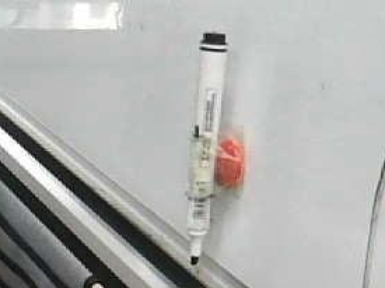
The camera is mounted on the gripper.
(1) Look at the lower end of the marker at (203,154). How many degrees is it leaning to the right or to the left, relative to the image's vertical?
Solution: 5 degrees left
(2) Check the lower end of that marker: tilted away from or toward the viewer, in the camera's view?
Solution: away
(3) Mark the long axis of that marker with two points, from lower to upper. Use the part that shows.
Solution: (194,265) and (214,32)
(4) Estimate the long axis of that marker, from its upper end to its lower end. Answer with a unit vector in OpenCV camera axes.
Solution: [-0.08, 0.96, 0.27]
